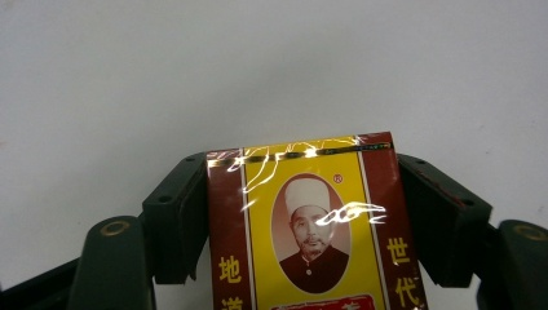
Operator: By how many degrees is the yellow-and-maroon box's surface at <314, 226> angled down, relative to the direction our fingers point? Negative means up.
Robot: -33
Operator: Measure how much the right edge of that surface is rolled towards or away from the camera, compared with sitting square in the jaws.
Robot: Towards by 1 deg
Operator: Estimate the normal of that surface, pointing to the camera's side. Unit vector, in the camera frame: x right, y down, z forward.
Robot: [-0.02, -0.26, -0.97]
